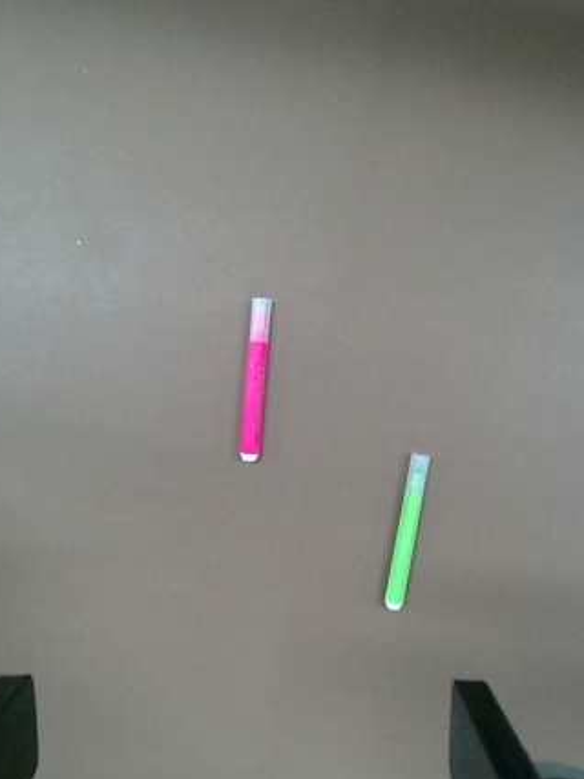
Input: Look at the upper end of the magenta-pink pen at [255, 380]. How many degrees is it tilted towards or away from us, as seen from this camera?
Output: away by 2 degrees
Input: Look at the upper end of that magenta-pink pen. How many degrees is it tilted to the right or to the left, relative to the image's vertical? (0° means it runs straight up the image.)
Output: right by 5 degrees
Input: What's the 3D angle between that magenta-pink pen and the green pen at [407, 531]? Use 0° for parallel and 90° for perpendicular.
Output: 5 degrees
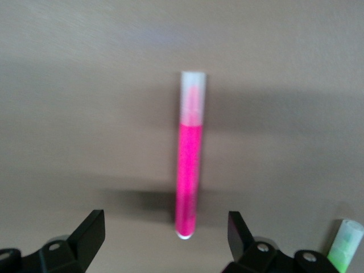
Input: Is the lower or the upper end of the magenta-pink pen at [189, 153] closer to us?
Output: upper
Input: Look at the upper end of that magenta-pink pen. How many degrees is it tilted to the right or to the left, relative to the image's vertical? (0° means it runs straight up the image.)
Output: right by 3 degrees
